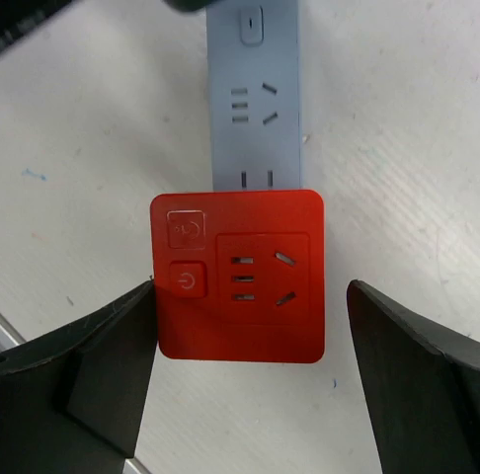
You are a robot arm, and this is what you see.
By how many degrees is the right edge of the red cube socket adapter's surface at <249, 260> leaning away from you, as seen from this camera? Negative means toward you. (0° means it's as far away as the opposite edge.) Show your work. Normal (right, down, forward): [-0.17, 0.10, -0.98]
Result: -9
